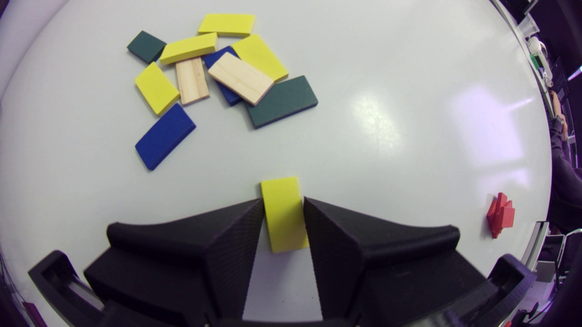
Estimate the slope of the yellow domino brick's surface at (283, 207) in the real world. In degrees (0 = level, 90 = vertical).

7 degrees

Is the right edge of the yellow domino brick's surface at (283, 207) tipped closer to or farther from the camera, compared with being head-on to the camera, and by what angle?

farther from the camera by 7 degrees

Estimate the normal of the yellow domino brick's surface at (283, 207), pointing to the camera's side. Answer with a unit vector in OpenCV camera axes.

[0.16, -0.01, -0.99]

